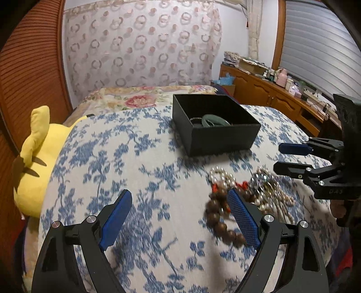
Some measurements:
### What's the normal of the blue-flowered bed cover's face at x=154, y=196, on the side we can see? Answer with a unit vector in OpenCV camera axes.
[0.06, -0.75, -0.66]

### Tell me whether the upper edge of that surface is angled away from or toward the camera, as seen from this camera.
away

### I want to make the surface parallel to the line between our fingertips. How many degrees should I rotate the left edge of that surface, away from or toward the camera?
turn it 3° away from the camera

